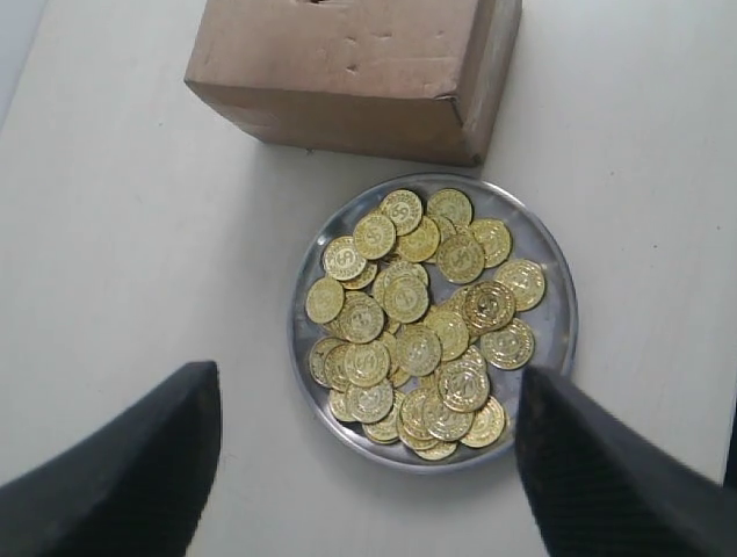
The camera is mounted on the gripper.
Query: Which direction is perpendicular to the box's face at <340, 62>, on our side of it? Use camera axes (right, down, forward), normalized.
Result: x=-0.36, y=-0.18, z=-0.91
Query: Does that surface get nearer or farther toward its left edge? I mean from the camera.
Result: Farther.
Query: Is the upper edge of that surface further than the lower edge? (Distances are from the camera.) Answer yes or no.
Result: Yes.
